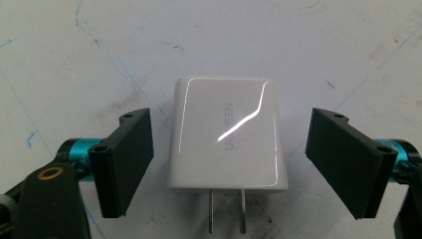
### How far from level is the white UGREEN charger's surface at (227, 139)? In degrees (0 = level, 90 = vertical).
2 degrees

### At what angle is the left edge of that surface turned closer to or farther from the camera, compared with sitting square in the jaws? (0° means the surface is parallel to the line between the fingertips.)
closer by 1 degree

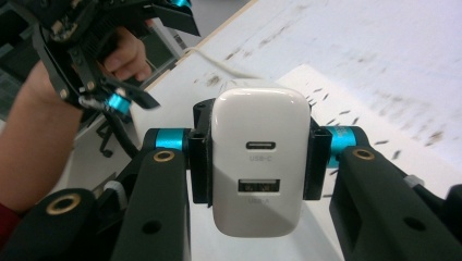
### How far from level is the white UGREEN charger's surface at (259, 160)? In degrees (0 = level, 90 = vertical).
62 degrees

